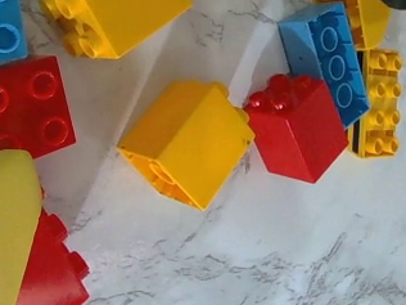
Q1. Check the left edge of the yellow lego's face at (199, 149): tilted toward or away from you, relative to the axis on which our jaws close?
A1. toward

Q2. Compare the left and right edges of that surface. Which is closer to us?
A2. left

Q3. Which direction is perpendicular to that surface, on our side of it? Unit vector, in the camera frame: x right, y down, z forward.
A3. [0.58, 0.16, -0.80]

